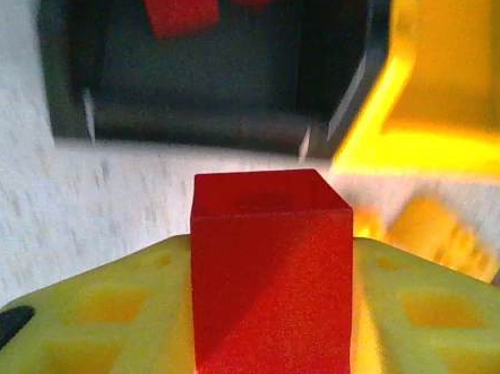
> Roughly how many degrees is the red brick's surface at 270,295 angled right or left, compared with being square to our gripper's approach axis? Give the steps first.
Normal (right, down, forward): [0.11, 0.22, -0.97]
Fingers: [0.05, -0.61, 0.79]
Result: right by 10 degrees
